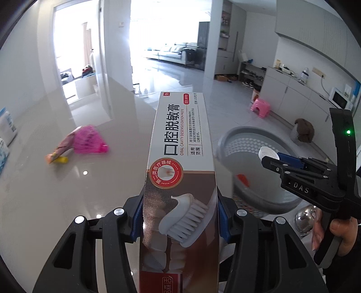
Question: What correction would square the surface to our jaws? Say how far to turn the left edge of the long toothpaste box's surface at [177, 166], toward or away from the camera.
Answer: turn it 2° away from the camera

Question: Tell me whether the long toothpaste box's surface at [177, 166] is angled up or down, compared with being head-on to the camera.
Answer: up

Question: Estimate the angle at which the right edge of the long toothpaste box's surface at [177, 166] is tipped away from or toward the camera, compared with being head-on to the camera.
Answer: 2° away from the camera

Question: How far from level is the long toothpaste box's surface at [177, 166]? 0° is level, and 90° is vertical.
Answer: 14°

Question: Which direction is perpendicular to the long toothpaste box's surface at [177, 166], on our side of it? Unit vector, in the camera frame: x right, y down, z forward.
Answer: (0.04, -0.53, -0.85)

